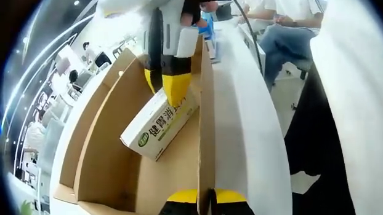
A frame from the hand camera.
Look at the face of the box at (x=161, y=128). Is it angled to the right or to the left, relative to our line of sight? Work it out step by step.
Normal (right, down, forward): x=0.72, y=0.33, z=-0.62
Result: Right.
